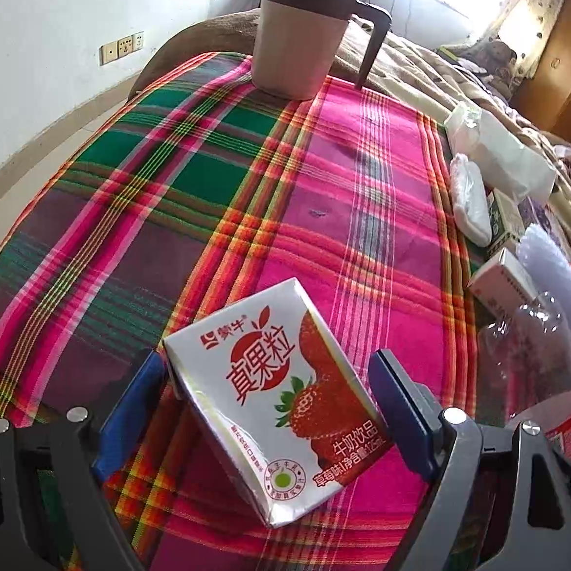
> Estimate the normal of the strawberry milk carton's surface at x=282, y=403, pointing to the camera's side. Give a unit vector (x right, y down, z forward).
(0.22, -0.44, -0.87)
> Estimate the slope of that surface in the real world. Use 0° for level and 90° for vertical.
3 deg
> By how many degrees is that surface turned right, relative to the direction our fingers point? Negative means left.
11
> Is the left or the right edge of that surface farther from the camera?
the right edge
